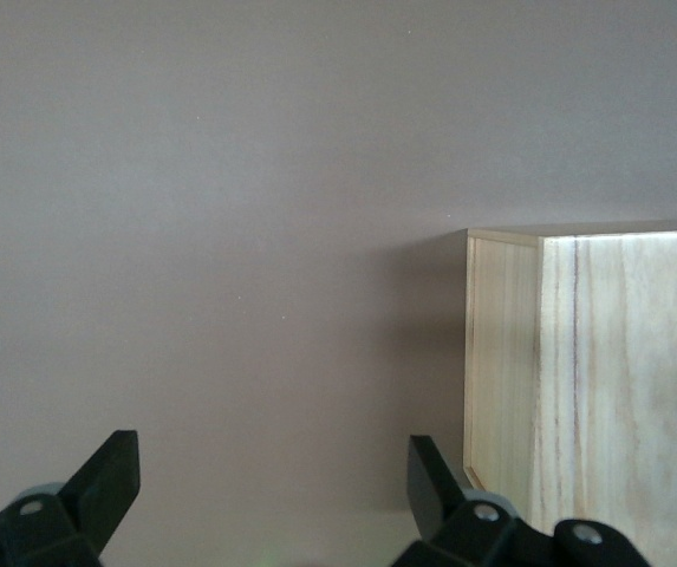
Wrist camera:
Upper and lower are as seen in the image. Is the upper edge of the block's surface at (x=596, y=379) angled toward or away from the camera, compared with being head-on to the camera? toward the camera
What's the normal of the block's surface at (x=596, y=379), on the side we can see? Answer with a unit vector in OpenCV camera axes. [0.05, 0.15, -0.99]
